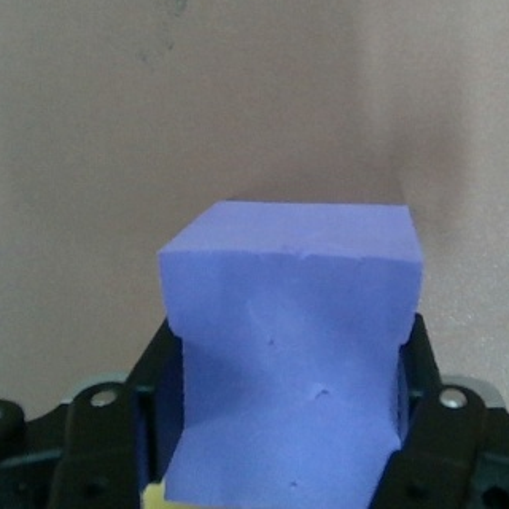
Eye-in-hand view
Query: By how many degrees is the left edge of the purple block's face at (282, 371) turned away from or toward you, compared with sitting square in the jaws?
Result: away from me by 3°
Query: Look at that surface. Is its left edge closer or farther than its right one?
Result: farther
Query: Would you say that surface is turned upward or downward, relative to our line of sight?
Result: downward
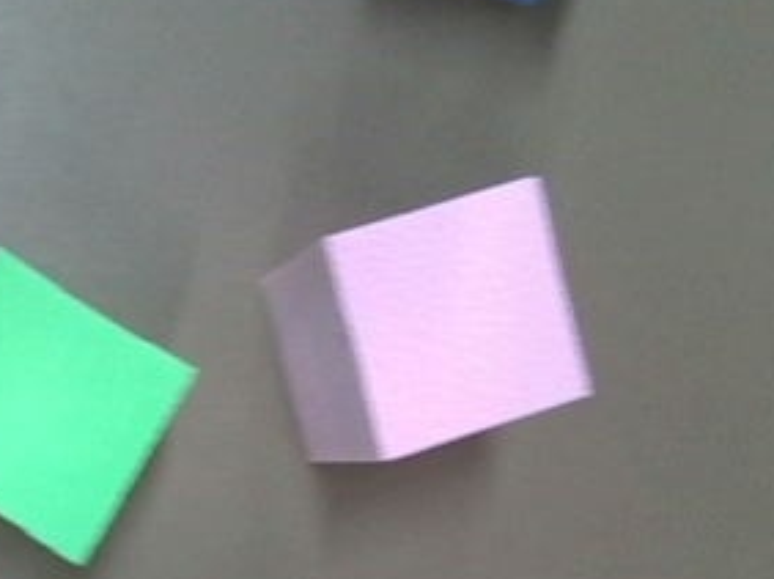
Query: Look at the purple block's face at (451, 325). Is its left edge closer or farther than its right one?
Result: closer
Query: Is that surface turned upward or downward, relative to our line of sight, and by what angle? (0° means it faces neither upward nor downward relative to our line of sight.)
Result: upward by 7°
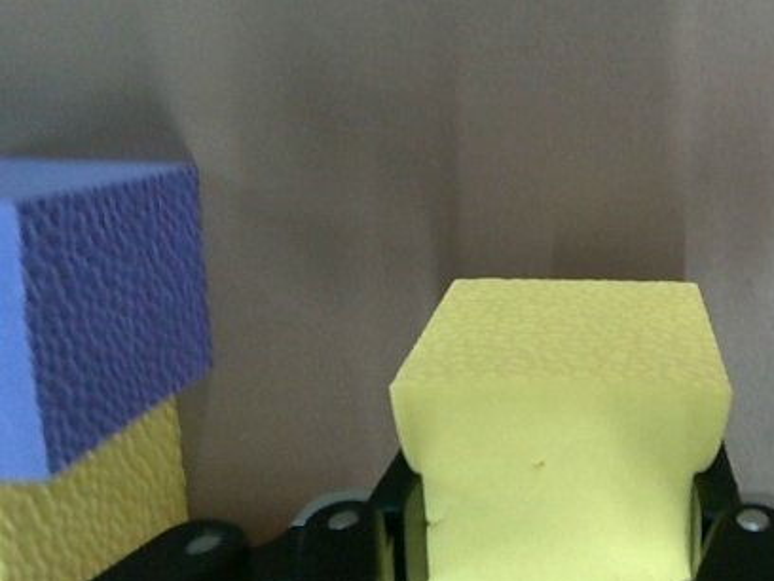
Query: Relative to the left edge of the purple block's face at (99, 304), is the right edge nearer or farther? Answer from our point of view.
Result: farther
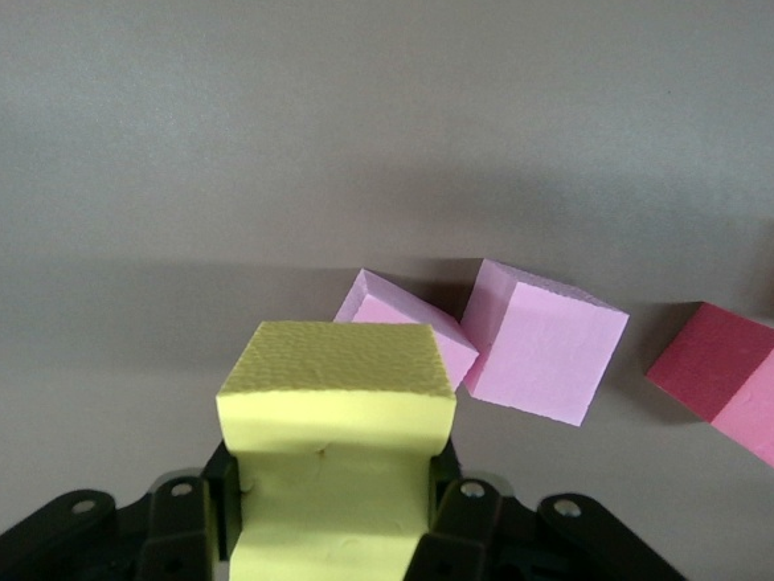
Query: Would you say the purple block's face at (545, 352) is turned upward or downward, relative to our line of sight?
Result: downward
